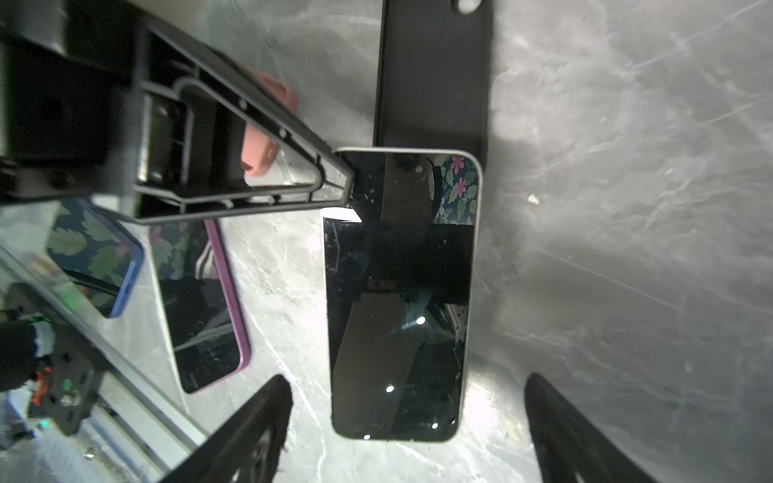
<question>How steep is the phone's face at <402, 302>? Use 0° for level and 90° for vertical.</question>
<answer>19°</answer>
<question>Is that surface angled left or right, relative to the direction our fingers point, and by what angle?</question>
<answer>4° left</answer>
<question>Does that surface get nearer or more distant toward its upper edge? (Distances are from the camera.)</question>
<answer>Nearer</answer>
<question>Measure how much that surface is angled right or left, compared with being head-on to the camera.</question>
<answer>4° left</answer>
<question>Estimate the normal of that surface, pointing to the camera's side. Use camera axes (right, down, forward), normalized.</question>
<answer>(-0.12, 0.12, -0.98)</answer>
